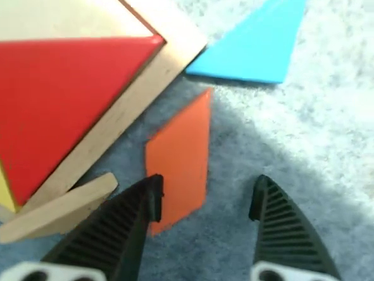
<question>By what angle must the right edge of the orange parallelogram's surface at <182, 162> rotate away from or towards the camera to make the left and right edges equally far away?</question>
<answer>Turn it 3 deg away from the camera</answer>
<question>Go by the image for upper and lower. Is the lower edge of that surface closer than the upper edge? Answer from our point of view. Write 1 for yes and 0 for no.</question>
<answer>0</answer>
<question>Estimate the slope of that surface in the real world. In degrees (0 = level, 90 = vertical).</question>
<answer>2 deg</answer>
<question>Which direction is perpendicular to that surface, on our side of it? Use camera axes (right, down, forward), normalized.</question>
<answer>(-0.03, 0.47, -0.88)</answer>
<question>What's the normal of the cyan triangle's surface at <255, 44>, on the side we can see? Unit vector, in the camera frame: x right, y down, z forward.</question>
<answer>(0.00, 0.43, -0.90)</answer>
